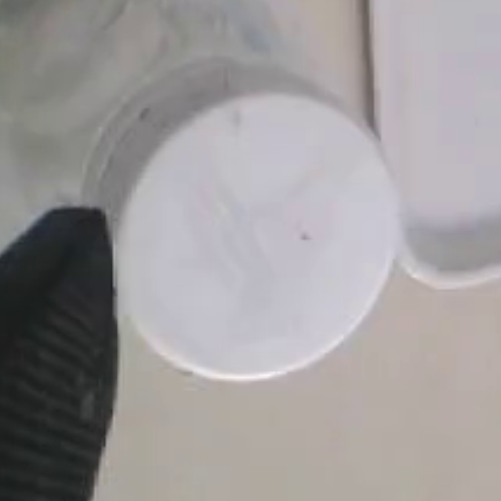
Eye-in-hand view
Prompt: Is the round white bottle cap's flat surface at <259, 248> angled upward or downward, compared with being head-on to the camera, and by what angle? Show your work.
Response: Normal (right, down, forward): [0.36, 0.22, -0.90]
Result: downward by 14 degrees

